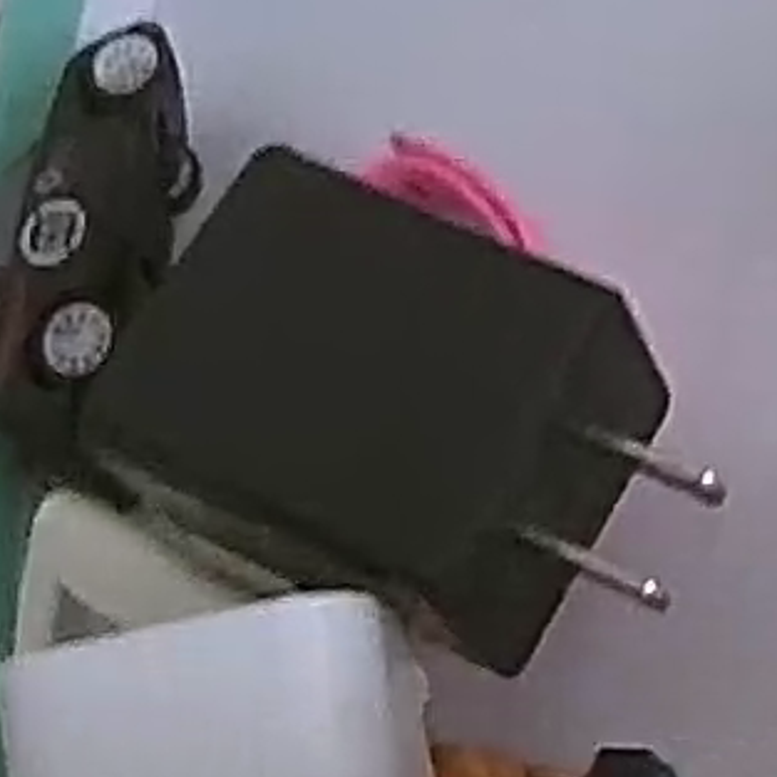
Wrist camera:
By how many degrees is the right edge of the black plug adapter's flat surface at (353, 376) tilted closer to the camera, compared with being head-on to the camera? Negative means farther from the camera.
24

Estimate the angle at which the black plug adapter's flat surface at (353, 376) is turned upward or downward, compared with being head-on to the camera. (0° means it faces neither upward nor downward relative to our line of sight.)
upward by 29 degrees

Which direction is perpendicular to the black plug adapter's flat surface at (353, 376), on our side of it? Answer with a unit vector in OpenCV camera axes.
(-0.34, -0.44, -0.83)

